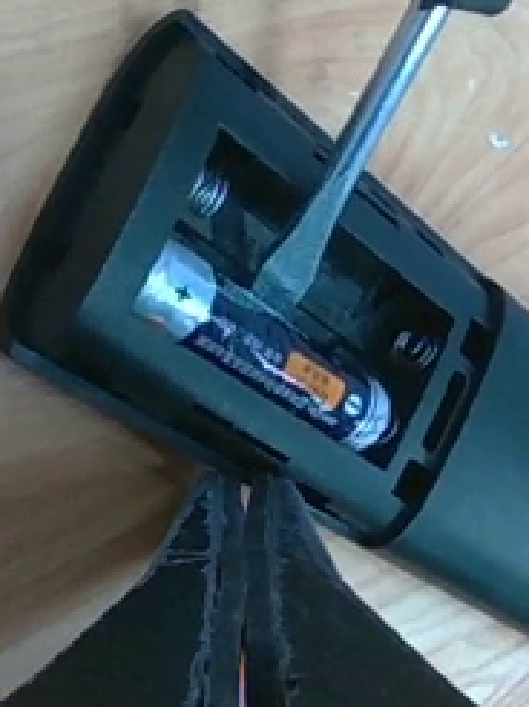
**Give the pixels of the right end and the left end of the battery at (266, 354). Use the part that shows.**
(388, 434) and (145, 274)

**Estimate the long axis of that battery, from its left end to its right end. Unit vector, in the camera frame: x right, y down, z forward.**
x=0.66, y=0.43, z=0.62

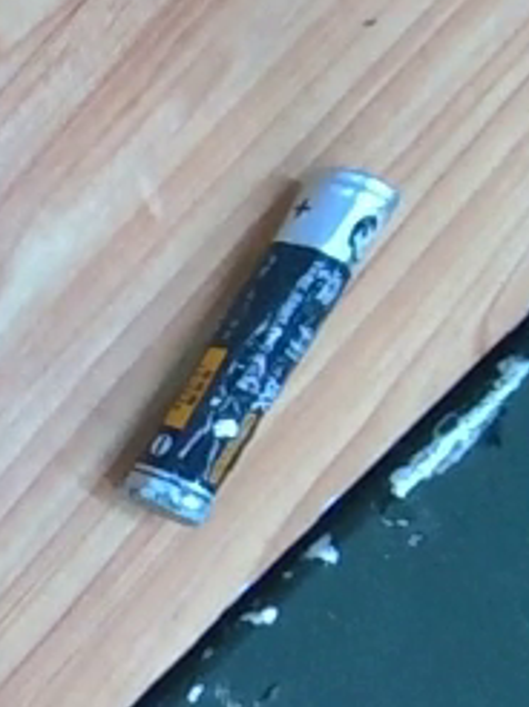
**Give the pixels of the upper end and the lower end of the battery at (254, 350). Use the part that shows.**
(366, 173) and (155, 509)

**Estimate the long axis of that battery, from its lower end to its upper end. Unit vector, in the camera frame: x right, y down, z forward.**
x=0.44, y=-0.86, z=0.24

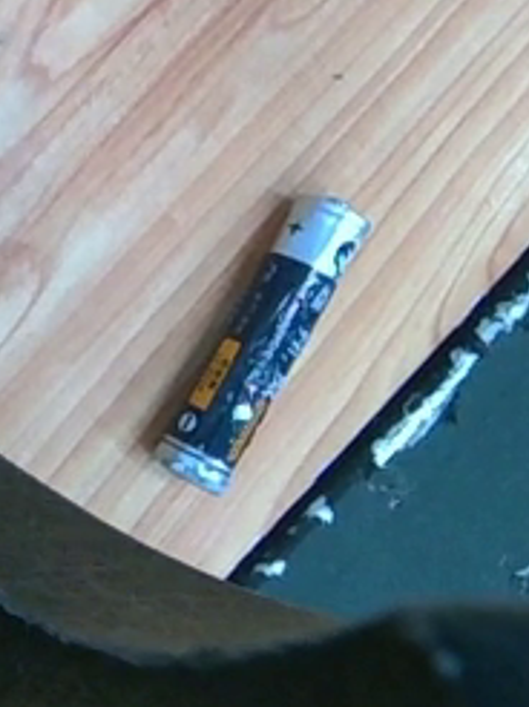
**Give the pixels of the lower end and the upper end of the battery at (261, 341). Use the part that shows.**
(185, 480) and (339, 199)

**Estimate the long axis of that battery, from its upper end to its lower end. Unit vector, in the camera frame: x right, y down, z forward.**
x=-0.46, y=0.88, z=-0.13

